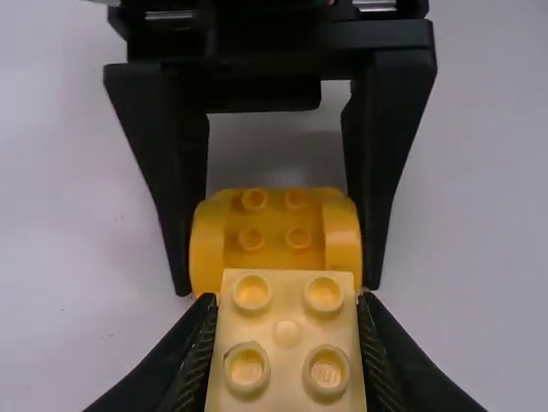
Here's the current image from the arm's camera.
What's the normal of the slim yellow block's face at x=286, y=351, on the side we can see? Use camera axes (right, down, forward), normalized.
[-0.03, -0.54, -0.84]
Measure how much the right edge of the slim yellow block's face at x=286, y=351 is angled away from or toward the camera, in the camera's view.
0 deg
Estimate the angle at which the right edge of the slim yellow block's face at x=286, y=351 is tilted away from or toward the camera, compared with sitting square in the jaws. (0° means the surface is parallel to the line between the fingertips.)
1 deg toward the camera
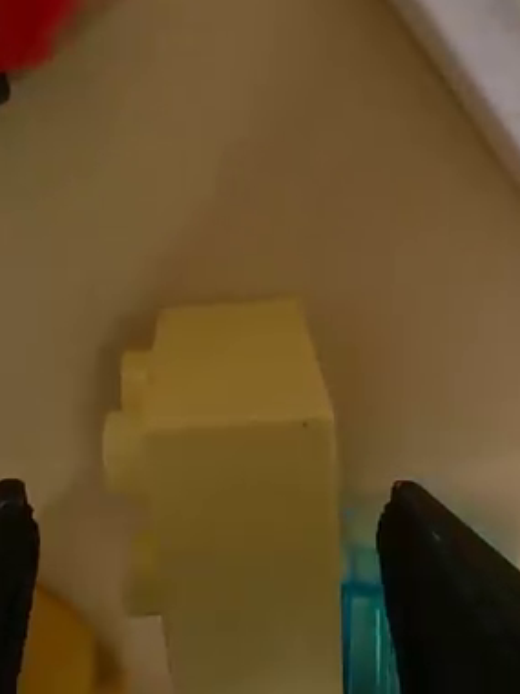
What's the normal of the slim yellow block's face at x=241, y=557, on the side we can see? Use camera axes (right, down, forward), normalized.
[0.04, 0.37, -0.93]
